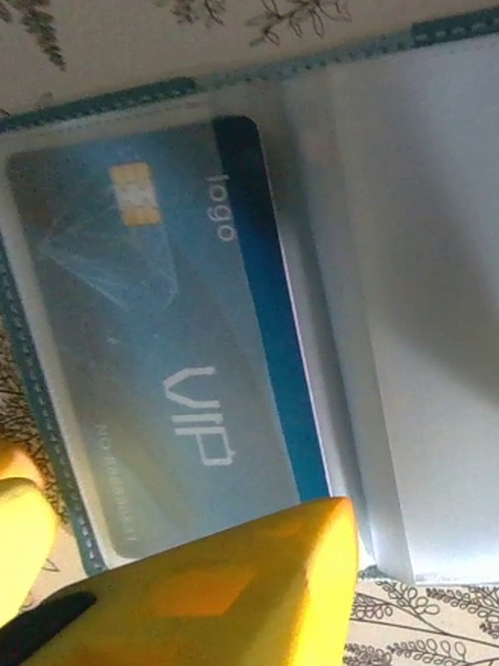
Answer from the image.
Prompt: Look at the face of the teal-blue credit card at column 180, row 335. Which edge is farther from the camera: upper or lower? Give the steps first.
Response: Normal (right, down, forward): [-0.53, 0.27, -0.80]
Result: The lower edge.

